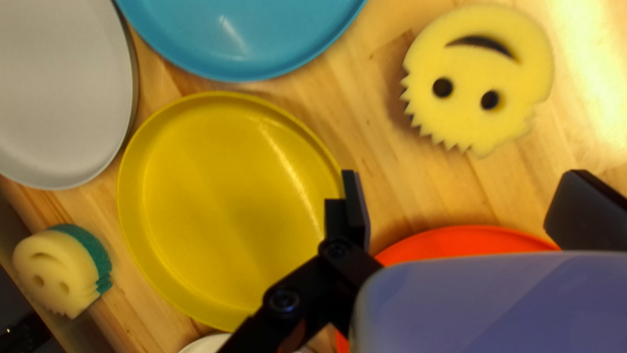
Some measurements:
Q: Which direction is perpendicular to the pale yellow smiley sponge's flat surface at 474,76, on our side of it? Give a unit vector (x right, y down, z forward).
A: x=-0.20, y=0.26, z=-0.95
